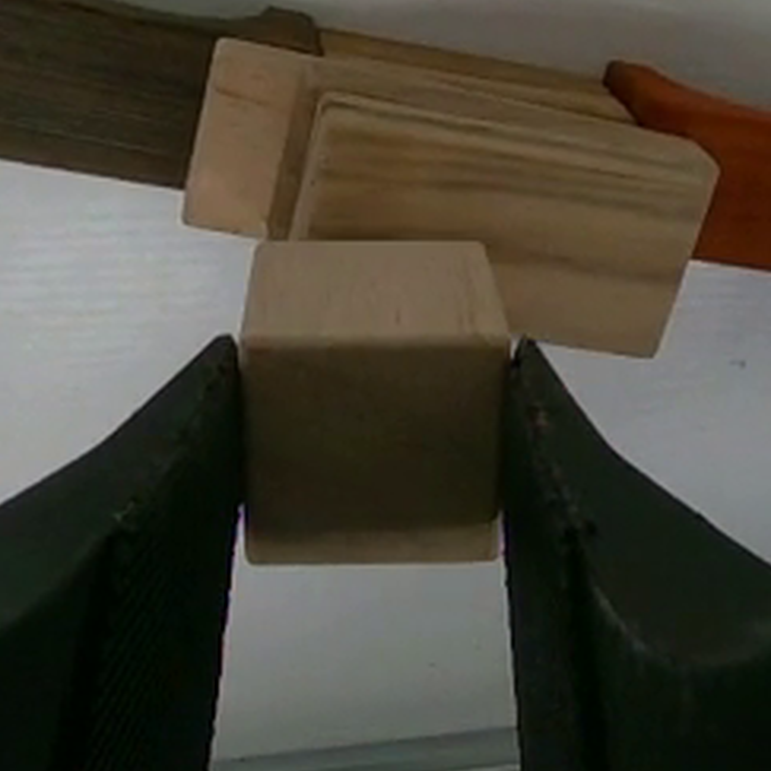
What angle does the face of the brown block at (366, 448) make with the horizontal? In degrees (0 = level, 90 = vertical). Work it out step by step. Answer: Normal (right, down, forward): [0.06, 0.48, -0.88]
Up: [0.10, 0.50, -0.86]
Result: 3°.
